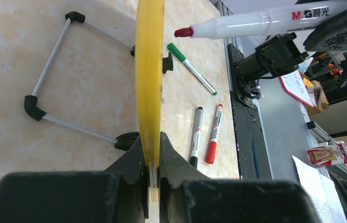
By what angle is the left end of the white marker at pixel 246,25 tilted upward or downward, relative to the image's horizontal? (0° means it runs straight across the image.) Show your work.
Ends: left 174,33; right 345,13
Result: 7 degrees down

